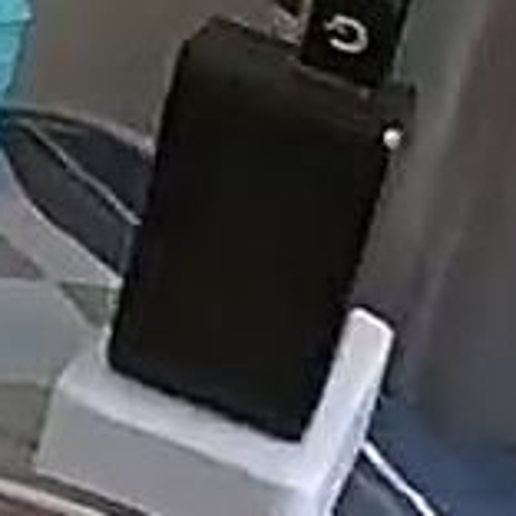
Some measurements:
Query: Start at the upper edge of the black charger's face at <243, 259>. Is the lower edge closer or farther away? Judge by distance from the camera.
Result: Farther away
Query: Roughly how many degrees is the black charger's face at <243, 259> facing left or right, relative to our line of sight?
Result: 10 degrees left
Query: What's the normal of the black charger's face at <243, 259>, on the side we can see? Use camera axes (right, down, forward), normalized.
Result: (-0.16, 0.28, -0.95)
